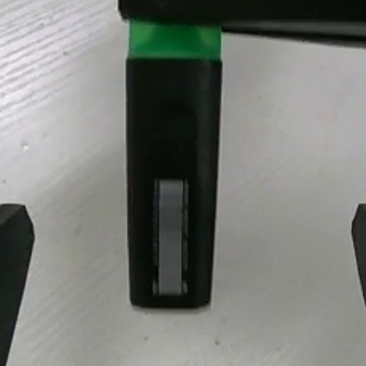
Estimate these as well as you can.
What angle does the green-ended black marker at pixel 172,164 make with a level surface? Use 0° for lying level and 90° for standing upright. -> 21 deg.
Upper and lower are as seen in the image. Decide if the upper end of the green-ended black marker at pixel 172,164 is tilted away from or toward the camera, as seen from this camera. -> Toward.
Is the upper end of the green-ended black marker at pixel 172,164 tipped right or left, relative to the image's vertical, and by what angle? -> 2 deg right.
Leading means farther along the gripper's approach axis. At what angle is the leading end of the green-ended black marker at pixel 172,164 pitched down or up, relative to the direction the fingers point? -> 45 deg up.
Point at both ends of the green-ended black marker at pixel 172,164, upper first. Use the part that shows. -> 176,22 and 168,308
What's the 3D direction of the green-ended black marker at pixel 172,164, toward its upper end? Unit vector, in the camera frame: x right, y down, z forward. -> [0.03, -0.99, -0.17]
